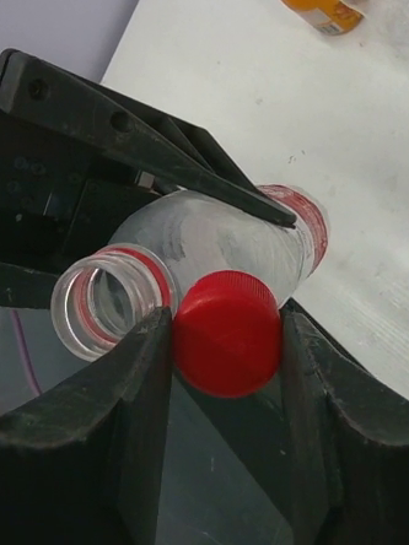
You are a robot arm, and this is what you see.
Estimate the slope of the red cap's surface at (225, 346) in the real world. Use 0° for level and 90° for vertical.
42 degrees
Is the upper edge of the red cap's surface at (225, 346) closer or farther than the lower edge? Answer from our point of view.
Closer
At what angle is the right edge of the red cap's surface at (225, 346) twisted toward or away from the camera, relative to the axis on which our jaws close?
1 degree toward
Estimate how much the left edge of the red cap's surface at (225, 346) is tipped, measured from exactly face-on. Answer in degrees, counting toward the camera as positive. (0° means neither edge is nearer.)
-2
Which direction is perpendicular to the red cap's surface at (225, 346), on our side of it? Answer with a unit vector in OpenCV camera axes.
x=-0.07, y=0.25, z=-0.97
